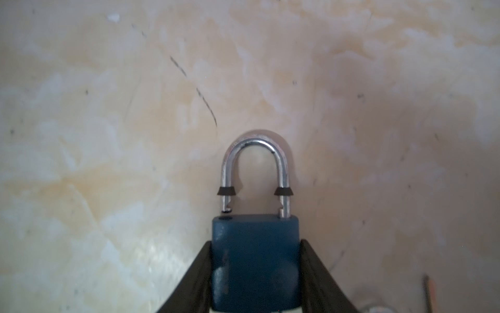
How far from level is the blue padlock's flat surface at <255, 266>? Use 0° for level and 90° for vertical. 5 degrees.
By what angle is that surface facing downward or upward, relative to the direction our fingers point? Upward by 35 degrees.
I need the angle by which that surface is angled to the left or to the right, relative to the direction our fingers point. To the right by 1 degree.
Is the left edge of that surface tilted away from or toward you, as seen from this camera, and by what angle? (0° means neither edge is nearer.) Toward me by 3 degrees.
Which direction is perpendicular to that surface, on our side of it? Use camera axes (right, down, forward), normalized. (0.01, -0.12, -0.99)
